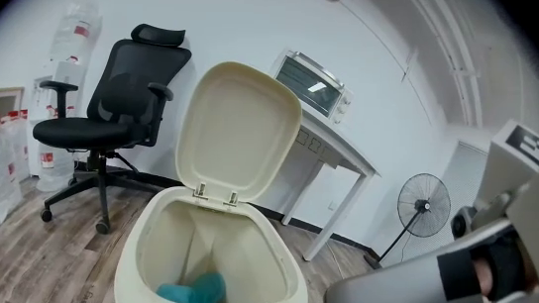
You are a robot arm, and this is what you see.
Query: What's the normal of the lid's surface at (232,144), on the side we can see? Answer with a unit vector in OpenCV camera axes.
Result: (0.30, 0.13, -0.95)
